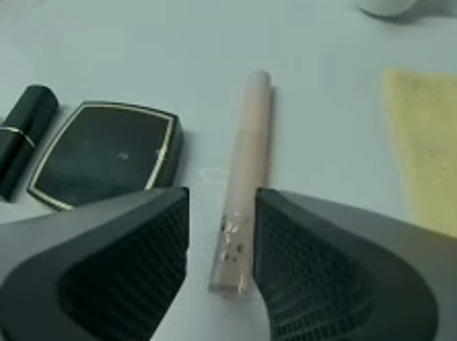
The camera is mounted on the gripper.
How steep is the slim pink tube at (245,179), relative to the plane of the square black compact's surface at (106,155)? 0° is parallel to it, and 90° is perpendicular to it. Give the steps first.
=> Ends: lower (225,294); upper (261,72)
Axis, upper to lower (right, down, forward): [-0.17, 0.86, -0.48]
Other normal: [-0.08, -0.48, -0.87]
Result: 1 degree
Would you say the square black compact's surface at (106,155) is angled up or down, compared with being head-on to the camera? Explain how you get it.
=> Normal (right, down, forward): [-0.08, -0.48, -0.87]
Result: up
